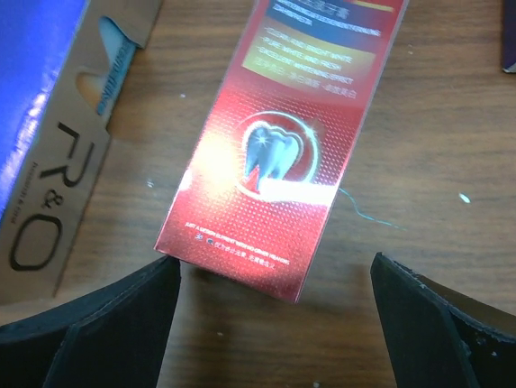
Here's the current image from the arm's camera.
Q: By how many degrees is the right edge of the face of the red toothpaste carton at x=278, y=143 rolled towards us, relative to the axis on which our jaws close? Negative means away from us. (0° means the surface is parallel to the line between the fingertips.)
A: 3
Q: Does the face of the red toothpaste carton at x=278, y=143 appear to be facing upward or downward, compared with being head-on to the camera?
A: Up
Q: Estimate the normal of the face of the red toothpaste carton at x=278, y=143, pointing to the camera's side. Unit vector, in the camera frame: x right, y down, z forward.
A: x=-0.11, y=-0.18, z=-0.98
